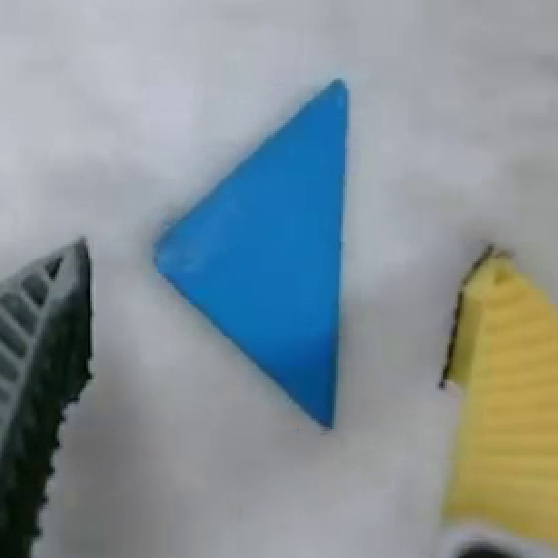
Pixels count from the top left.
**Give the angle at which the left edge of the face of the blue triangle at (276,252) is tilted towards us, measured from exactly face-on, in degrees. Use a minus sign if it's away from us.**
6

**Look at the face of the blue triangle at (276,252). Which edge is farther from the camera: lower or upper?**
The lower edge

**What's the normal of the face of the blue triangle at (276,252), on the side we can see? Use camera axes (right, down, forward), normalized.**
[0.09, 0.47, -0.88]

